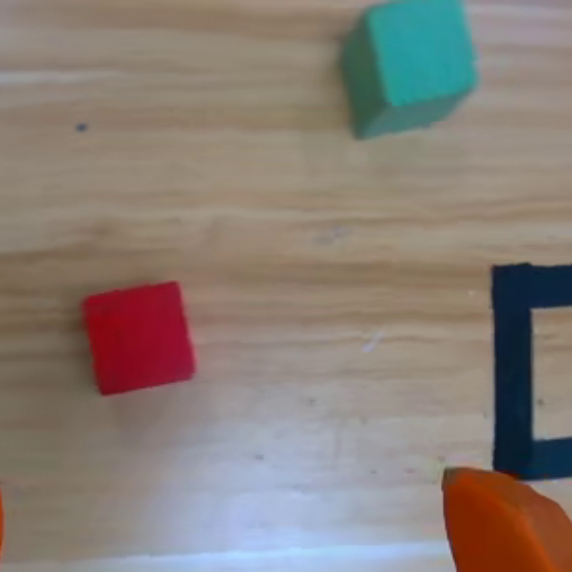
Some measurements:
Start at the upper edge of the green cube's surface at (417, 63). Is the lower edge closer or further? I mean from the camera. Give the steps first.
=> Normal (right, down, forward): [0.19, -0.13, -0.97]
Result: closer
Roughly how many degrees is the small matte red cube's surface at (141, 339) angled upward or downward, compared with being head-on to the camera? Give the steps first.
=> Normal (right, down, forward): [0.18, -0.12, -0.98]
Result: upward by 3°
